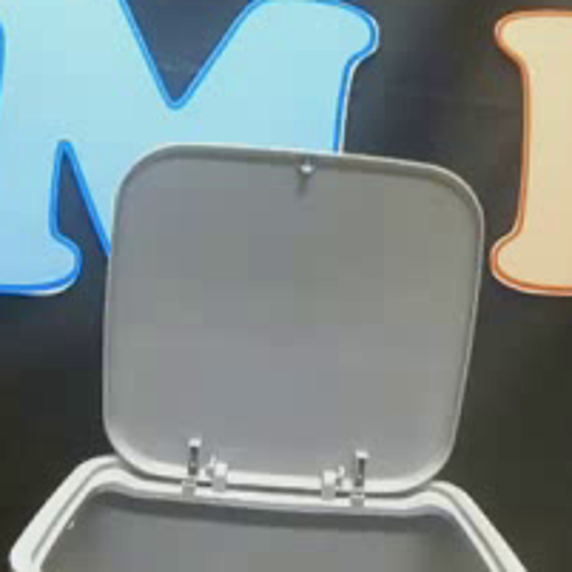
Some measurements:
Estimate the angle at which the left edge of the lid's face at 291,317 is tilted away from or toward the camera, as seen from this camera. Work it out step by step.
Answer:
Normal (right, down, forward): (0.13, 0.19, -0.97)
Result: 8 degrees toward
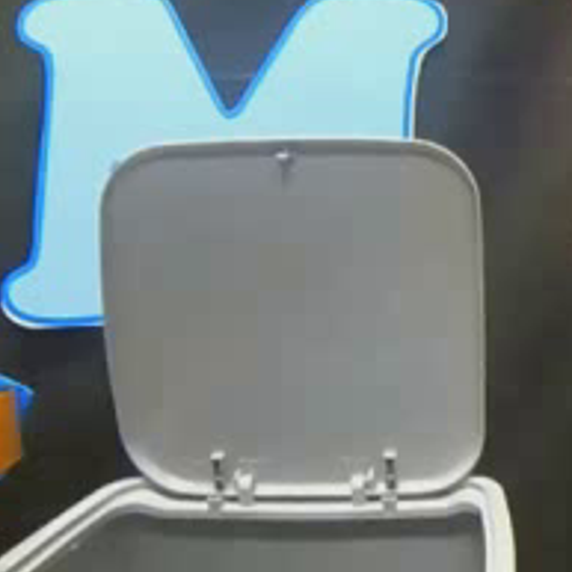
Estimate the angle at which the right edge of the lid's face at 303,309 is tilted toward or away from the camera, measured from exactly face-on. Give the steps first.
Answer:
Normal (right, down, forward): (-0.08, 0.14, -0.99)
Result: 3 degrees toward
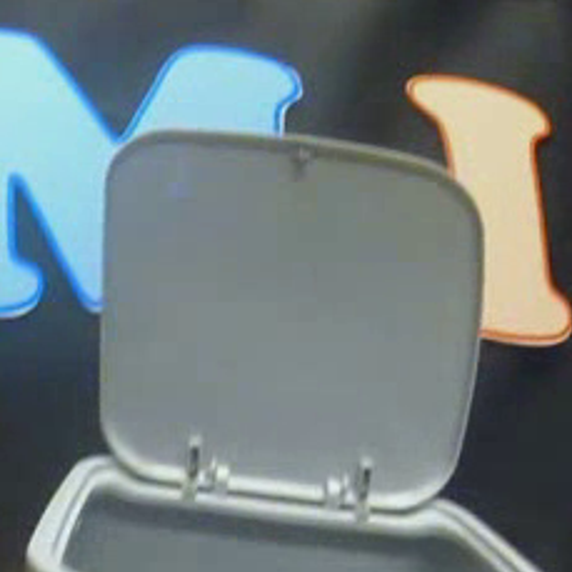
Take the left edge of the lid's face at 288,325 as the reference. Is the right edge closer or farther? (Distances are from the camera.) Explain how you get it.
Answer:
Normal (right, down, forward): (0.25, 0.06, -0.97)
Result: farther
